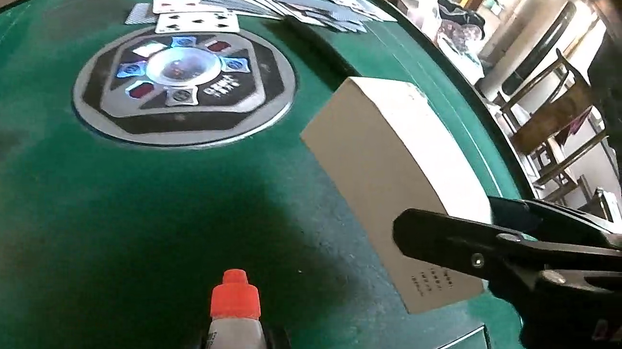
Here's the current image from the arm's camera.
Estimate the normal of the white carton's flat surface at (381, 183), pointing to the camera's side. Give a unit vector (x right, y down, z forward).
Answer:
(-0.66, 0.24, -0.71)
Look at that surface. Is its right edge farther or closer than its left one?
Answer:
Closer.
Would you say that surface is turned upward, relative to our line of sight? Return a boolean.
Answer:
False
